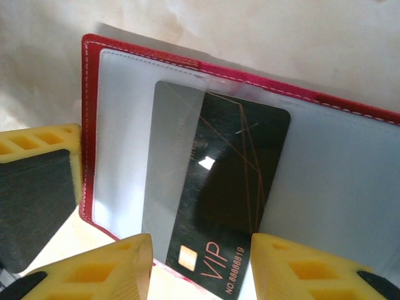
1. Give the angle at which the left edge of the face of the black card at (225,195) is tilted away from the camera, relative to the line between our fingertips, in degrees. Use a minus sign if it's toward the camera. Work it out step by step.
Normal (right, down, forward): [-0.43, 0.21, -0.88]
Line between the fingertips: [1.00, 0.00, 0.00]
Result: 26
